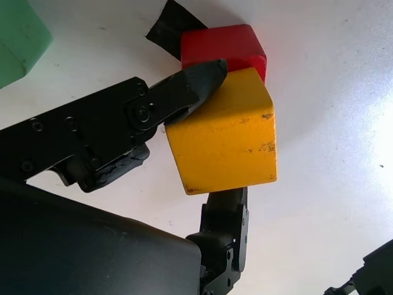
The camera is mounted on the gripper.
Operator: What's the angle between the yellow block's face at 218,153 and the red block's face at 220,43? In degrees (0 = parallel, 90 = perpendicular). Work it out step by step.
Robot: Normal (right, down, forward): (0.04, 0.57, -0.82)
Other normal: (-0.08, -0.77, -0.64)
Result: 85 degrees
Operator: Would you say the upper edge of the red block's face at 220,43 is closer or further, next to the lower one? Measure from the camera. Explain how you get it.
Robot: Normal (right, down, forward): (-0.08, -0.77, -0.64)
Result: further
